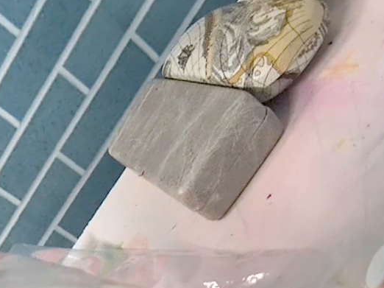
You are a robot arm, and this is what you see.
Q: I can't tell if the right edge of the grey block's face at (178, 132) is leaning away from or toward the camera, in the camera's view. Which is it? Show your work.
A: Normal (right, down, forward): x=-0.70, y=-0.56, z=-0.44
Result: toward the camera
